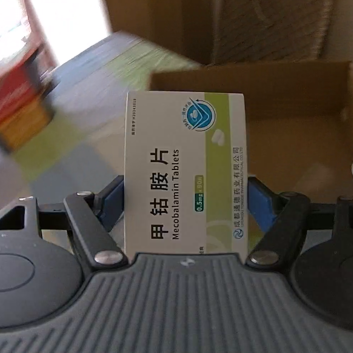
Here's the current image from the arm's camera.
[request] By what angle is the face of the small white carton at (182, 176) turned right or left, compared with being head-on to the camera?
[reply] 4 deg right
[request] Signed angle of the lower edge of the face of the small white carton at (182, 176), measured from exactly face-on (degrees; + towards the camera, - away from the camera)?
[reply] 5
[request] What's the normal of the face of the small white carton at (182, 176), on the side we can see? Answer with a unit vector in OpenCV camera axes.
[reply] (0.05, -0.10, -0.99)
